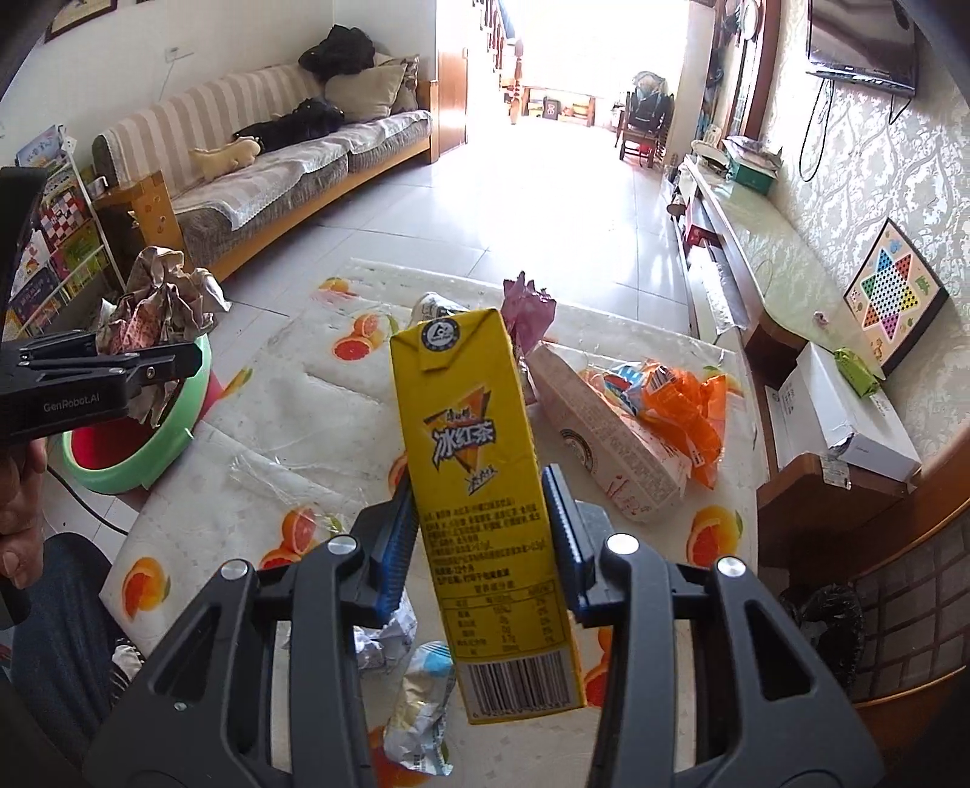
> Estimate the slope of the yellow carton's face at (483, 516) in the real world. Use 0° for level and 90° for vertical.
25 degrees
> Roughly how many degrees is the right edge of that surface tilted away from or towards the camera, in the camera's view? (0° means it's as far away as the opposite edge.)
Towards by 8 degrees
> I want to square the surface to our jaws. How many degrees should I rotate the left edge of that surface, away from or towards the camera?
Turn it towards the camera by 9 degrees
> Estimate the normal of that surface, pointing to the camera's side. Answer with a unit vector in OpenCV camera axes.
(-0.14, -0.27, -0.95)
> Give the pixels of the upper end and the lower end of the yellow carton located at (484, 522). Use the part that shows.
(444, 317) and (529, 720)
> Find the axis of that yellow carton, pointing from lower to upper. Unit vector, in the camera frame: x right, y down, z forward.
(-0.20, -0.93, 0.30)
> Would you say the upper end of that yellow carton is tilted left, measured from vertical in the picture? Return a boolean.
True
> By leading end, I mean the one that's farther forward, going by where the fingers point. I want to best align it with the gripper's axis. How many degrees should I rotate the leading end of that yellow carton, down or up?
Turn it down by 55 degrees
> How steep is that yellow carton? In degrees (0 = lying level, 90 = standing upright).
20 degrees
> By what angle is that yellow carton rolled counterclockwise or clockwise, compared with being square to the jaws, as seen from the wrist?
Counterclockwise by 14 degrees
